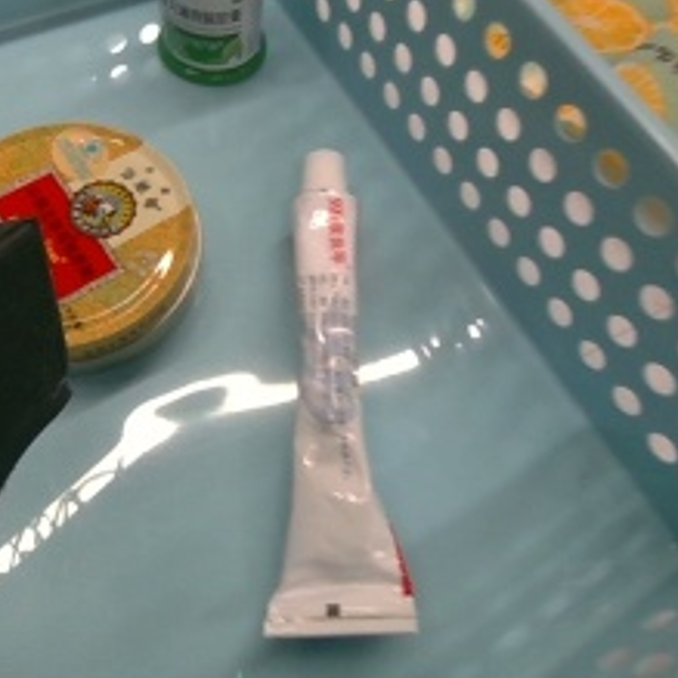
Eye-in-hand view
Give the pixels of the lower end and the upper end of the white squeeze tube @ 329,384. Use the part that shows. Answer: 339,637 and 319,150
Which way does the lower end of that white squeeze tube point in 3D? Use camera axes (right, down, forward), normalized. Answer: [0.05, 0.94, -0.34]
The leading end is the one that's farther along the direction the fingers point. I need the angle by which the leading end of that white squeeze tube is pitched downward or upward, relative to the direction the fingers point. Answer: 50 degrees upward
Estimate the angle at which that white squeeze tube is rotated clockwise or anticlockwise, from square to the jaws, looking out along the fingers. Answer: 4 degrees anticlockwise
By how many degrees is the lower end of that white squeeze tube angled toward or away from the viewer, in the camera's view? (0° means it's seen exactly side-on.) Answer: 18 degrees toward the viewer
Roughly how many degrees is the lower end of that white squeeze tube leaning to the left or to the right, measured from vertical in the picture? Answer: 2 degrees to the right
